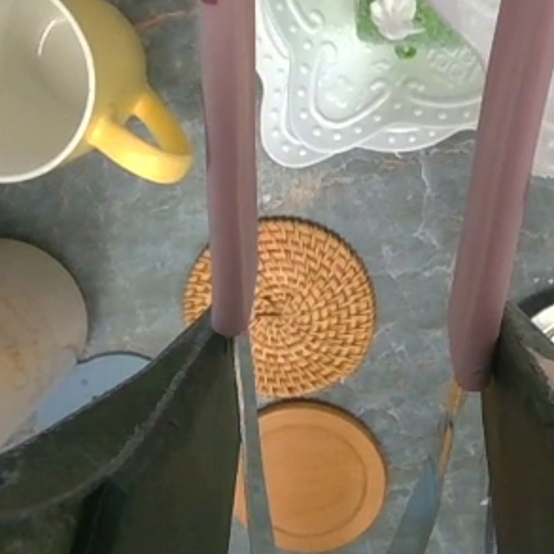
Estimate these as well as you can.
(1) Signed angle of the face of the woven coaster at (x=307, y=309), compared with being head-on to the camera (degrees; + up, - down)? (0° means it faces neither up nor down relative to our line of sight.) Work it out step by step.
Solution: Normal (right, down, forward): [-0.10, 0.31, -0.94]
Result: -20
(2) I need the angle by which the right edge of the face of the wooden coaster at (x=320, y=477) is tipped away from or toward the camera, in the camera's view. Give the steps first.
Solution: Normal (right, down, forward): [-0.13, 0.30, -0.95]
Result: toward the camera by 5°
